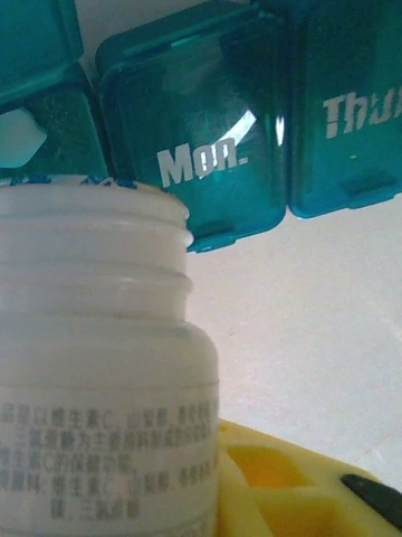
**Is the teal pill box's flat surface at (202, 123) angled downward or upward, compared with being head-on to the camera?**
Down.

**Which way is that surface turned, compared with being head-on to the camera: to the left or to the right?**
Right.

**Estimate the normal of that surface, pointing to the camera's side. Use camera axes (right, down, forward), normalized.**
x=0.31, y=0.59, z=-0.75

